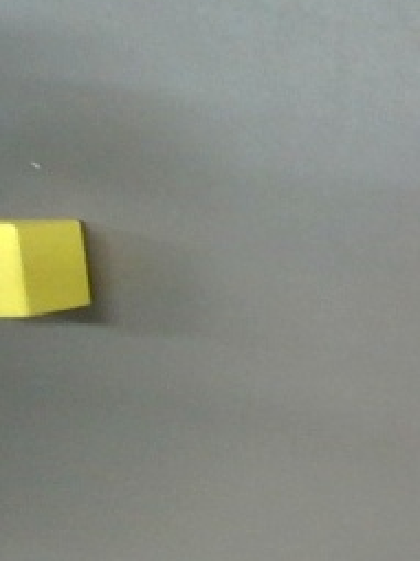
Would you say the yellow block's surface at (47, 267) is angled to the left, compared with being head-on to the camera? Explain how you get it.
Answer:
Normal (right, down, forward): x=0.87, y=-0.05, z=-0.50
Result: no
